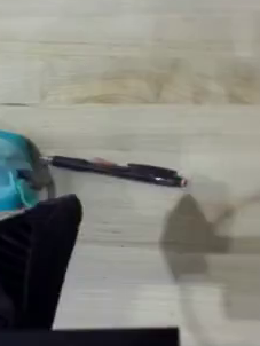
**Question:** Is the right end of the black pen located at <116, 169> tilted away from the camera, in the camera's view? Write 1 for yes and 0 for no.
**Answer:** 0

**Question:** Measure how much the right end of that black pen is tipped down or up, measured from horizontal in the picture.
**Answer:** Down by 8 degrees

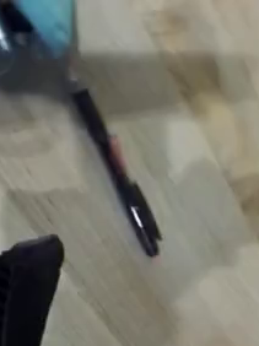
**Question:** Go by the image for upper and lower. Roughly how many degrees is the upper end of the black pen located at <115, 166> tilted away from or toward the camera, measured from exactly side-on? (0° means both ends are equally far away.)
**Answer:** Toward by 16 degrees

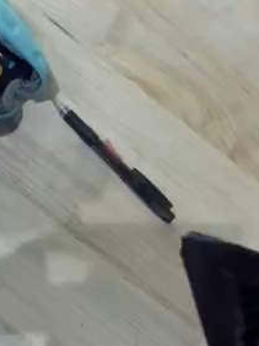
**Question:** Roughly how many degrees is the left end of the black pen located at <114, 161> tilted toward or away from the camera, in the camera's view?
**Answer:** Toward by 1 degree

